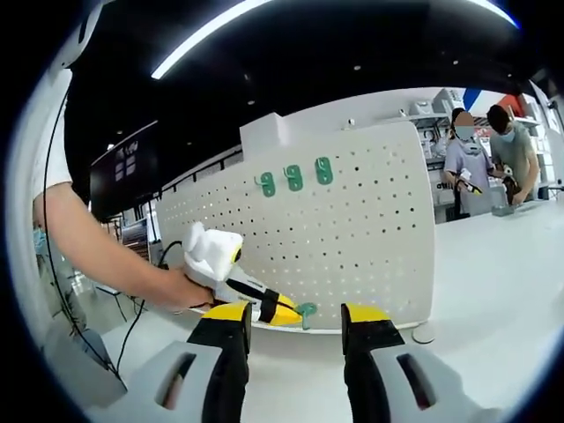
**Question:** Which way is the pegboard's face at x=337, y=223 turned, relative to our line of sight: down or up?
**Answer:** down

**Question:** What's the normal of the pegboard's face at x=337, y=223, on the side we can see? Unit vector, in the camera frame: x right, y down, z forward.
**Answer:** (-0.41, 0.11, -0.91)

